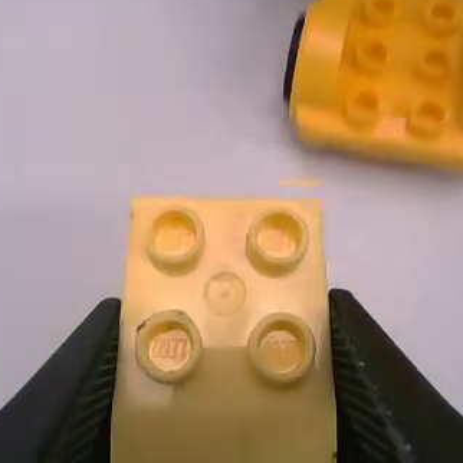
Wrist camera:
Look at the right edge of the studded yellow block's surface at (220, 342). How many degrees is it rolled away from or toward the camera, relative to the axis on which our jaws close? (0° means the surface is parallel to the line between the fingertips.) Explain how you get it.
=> Normal (right, down, forward): (0.02, -0.27, -0.96)
Line between the fingertips: (1.00, -0.01, 0.01)
Result: 1° away
